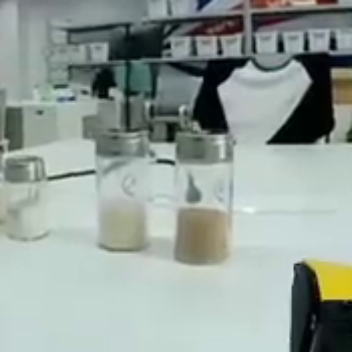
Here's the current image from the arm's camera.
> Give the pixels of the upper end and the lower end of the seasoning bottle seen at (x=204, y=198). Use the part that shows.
(x=203, y=133) and (x=203, y=264)
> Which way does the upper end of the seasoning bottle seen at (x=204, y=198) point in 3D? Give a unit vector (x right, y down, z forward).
[-0.03, -0.98, -0.20]
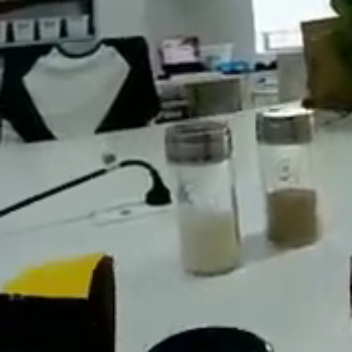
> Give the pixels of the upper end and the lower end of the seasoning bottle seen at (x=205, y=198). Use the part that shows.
(x=199, y=121) and (x=211, y=274)
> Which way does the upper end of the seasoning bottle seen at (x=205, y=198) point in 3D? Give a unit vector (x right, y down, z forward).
[-0.08, -0.95, -0.31]
